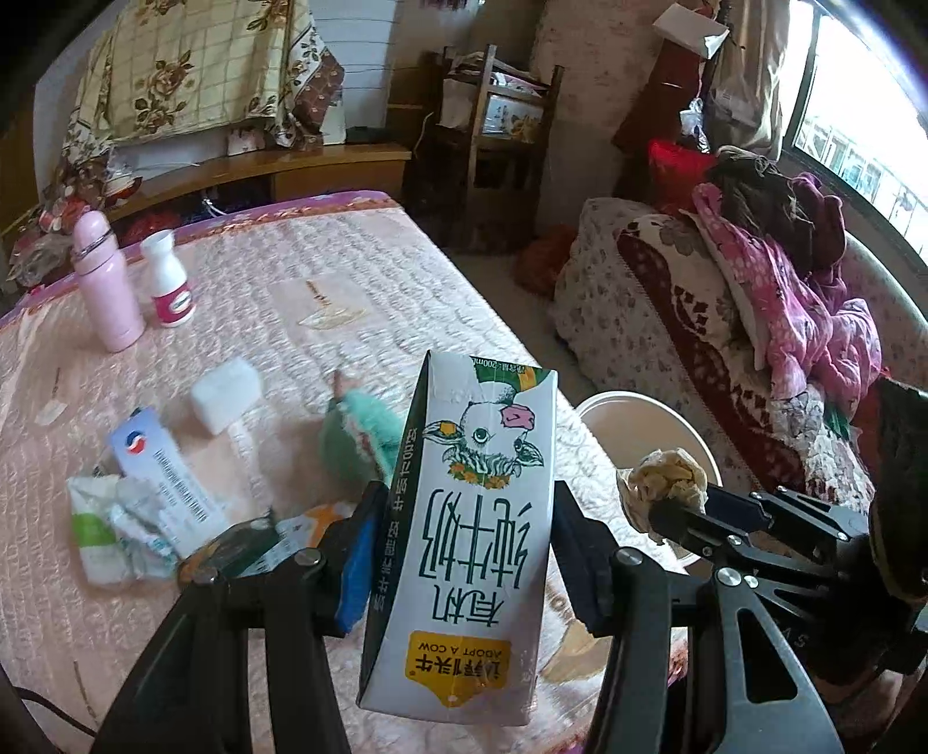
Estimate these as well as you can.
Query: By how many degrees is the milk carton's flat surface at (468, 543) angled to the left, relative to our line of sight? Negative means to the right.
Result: -7
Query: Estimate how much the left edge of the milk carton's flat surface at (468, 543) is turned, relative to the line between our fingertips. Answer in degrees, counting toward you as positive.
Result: 5
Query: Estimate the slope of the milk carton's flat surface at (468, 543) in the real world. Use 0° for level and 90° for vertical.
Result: 11°
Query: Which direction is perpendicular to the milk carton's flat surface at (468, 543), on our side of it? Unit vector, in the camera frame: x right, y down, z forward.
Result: [0.11, -0.55, -0.83]
